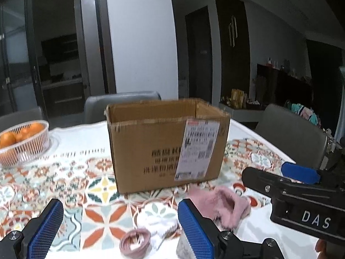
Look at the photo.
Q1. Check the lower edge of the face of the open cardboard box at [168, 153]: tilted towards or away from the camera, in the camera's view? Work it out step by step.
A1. Normal (right, down, forward): x=0.34, y=0.37, z=-0.86
Result: away

